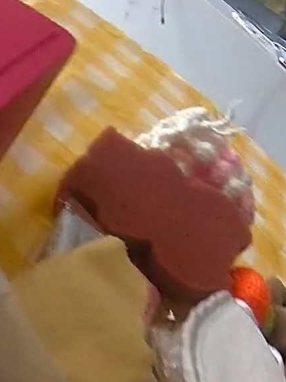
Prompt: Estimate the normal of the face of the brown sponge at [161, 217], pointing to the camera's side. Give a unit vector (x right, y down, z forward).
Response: x=0.37, y=-0.58, z=-0.72

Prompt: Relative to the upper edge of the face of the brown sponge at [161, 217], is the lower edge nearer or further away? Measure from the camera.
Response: Nearer.

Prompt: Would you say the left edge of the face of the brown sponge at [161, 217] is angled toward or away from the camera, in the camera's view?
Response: Toward.

